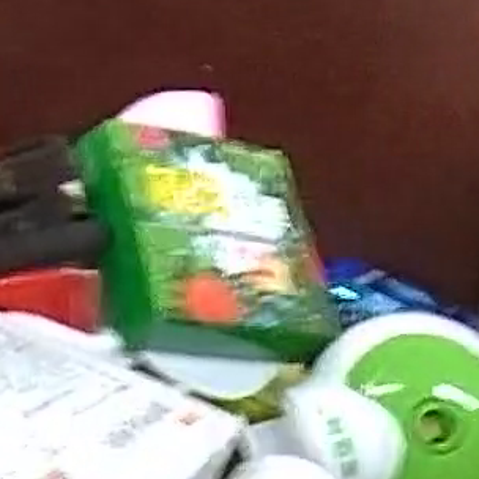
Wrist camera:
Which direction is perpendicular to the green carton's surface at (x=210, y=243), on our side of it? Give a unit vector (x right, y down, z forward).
(0.59, -0.45, -0.67)
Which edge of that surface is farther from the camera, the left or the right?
the right edge
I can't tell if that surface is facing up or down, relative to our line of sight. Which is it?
up
